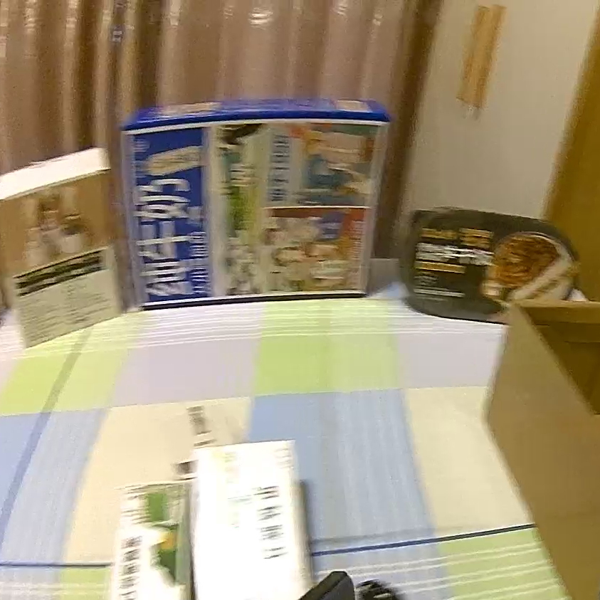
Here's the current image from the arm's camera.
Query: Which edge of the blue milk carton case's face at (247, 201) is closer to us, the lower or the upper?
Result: Upper
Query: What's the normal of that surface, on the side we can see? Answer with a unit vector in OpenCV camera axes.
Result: [0.05, 0.50, -0.86]
